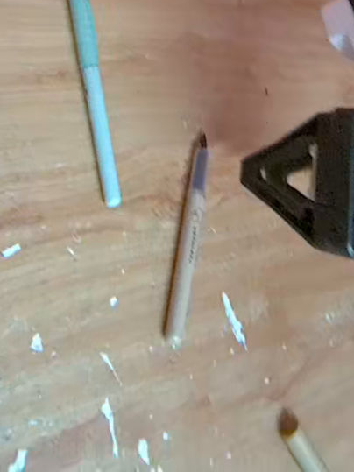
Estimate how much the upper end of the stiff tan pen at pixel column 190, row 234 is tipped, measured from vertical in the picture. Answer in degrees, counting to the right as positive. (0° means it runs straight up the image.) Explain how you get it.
Ends: upper column 205, row 134; lower column 172, row 347
Result: 9

